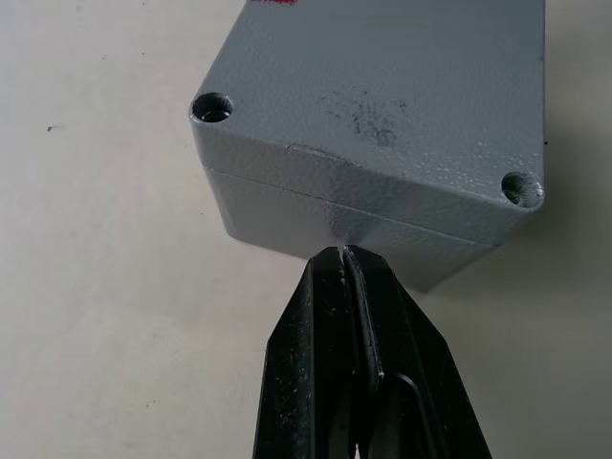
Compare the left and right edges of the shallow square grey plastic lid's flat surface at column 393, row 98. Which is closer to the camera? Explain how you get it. Normal (right, down, forward): [0.08, -0.41, -0.91]
Result: left
